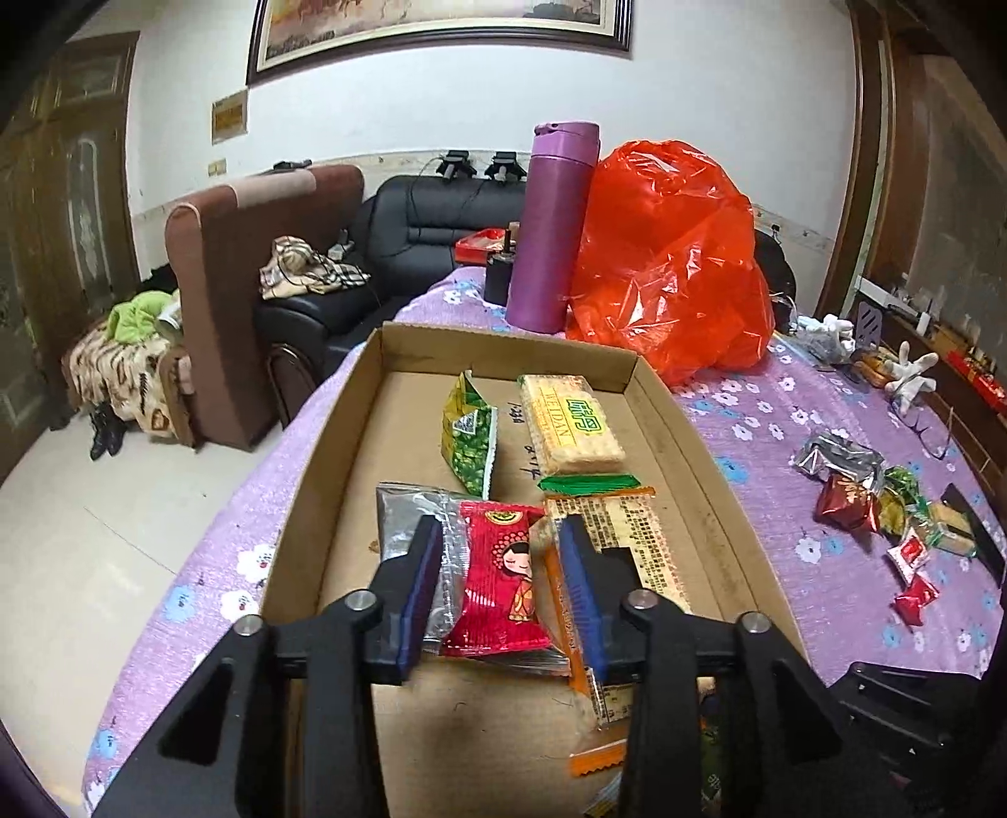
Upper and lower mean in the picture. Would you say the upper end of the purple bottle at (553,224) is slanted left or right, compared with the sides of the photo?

Right

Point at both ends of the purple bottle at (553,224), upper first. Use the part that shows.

(572,119) and (532,330)

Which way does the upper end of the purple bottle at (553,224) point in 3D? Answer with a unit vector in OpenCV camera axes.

x=0.16, y=-0.88, z=-0.46

